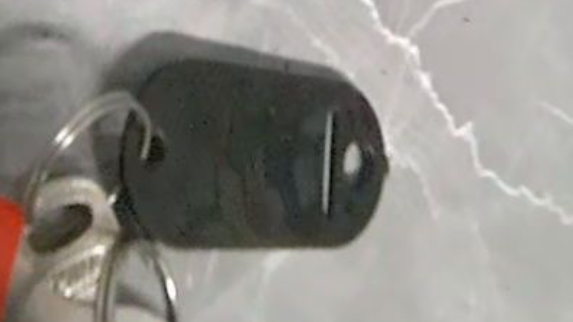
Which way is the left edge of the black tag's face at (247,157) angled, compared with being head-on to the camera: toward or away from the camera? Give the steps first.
Normal (right, down, forward): x=0.70, y=0.08, z=-0.71
Result: Toward the camera.
